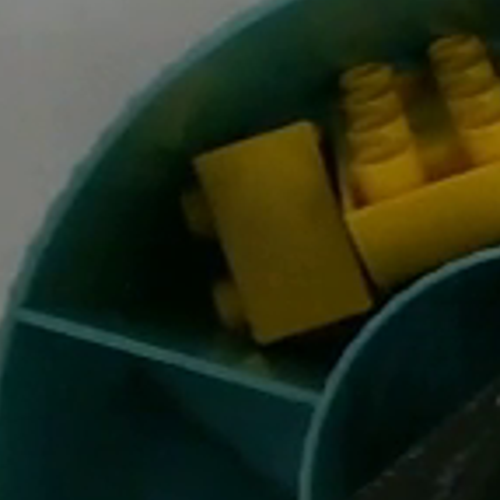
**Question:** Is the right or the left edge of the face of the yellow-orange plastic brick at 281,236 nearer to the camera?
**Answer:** the right edge

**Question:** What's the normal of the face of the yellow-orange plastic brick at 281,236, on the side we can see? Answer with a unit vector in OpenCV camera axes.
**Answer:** [-0.28, -0.03, -0.96]

